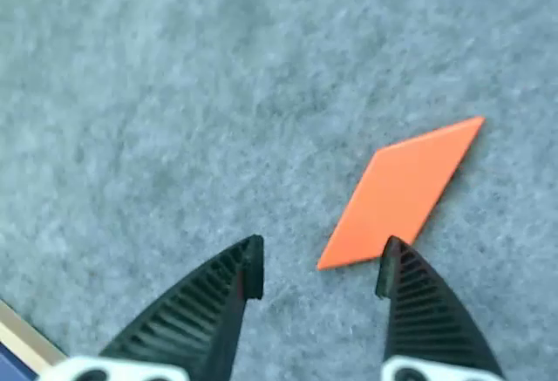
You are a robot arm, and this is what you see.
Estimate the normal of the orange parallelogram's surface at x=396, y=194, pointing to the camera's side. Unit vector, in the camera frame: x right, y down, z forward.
[-0.30, 0.18, -0.94]
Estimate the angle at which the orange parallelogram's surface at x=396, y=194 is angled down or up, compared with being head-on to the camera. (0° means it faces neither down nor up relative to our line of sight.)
Down by 11 degrees.
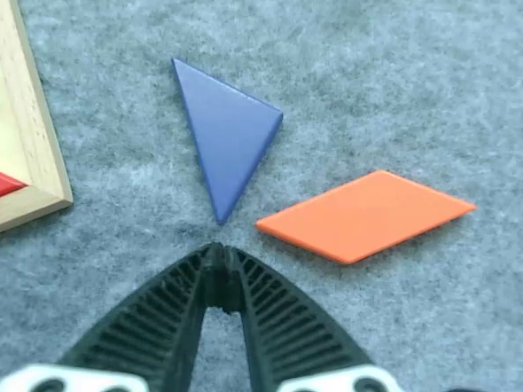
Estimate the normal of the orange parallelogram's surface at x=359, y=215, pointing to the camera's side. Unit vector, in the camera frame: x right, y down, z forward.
[0.00, -0.21, -0.98]
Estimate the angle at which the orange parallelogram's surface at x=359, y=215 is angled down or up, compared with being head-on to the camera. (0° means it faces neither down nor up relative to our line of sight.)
Up by 10 degrees.
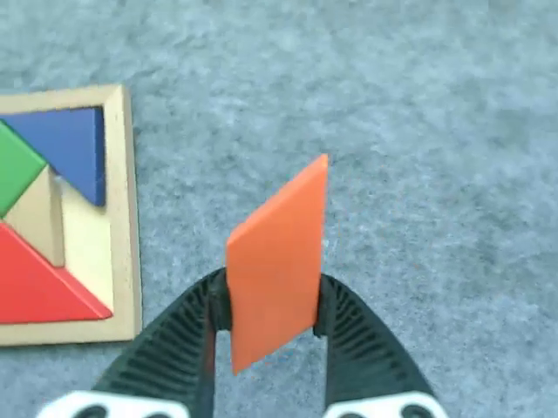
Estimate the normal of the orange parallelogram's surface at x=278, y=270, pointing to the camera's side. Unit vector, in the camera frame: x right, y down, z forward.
[-0.05, 0.31, -0.95]
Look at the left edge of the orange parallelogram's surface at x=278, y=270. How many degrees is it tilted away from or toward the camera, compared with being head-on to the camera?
Away from the camera by 3 degrees.
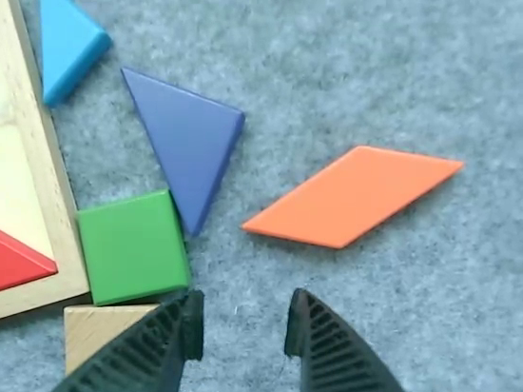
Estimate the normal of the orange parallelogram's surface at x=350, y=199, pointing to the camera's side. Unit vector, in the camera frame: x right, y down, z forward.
[-0.05, -0.08, -1.00]
